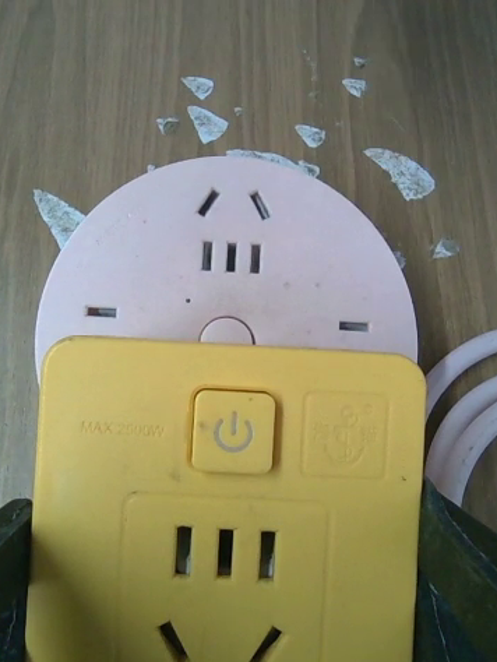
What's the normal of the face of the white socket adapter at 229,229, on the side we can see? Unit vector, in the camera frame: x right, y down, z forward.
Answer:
(0.05, -0.11, -0.99)
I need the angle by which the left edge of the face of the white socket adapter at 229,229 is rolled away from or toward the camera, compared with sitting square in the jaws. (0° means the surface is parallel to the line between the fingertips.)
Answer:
0°.
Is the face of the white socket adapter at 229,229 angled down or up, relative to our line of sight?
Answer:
Up.
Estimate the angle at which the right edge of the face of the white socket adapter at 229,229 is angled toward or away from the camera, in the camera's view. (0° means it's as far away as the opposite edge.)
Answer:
Away from the camera by 1°.
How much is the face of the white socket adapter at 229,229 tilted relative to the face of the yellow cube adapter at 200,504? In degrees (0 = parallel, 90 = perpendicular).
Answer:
2°.
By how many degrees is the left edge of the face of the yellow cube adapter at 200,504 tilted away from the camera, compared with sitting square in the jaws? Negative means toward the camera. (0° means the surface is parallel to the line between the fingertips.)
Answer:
-1
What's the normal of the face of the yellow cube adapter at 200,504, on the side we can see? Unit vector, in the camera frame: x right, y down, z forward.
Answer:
(0.06, -0.08, -0.99)
